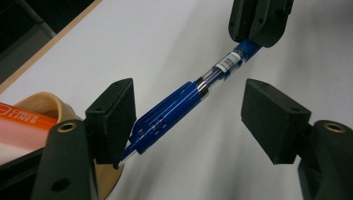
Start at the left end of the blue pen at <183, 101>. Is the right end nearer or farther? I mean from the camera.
farther
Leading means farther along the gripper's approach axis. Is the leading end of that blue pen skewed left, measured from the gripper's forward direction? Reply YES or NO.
NO
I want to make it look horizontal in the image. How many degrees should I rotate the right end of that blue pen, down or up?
turn it 39° down
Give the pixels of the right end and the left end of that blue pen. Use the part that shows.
<255, 41> and <113, 158>
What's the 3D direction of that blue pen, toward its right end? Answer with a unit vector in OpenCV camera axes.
[0.76, -0.62, 0.20]
